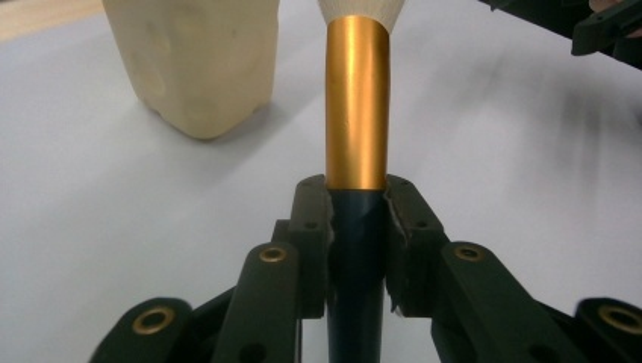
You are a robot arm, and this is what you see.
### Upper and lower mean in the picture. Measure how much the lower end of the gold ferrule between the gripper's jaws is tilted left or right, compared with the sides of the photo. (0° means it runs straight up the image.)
0°

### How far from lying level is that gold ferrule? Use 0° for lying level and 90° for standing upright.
40°

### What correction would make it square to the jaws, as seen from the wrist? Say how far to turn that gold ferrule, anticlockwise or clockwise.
0°

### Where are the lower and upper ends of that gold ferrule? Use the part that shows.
(357, 189) and (358, 15)

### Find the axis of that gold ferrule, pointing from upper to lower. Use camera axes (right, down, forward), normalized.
x=0.00, y=1.00, z=0.06

